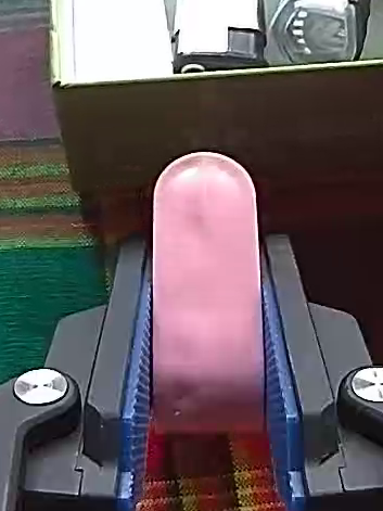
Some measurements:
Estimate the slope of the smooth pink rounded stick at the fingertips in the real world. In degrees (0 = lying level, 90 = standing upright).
9 deg

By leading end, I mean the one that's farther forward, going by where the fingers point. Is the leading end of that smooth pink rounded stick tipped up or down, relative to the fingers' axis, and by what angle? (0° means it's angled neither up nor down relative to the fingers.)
43 deg up

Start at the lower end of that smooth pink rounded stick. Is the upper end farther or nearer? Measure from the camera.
farther

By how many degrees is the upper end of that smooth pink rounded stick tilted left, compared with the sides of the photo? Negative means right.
-2

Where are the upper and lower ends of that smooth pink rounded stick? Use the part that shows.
<207, 152> and <199, 433>

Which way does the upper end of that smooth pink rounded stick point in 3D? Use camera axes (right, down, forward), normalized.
x=0.03, y=-0.96, z=0.29

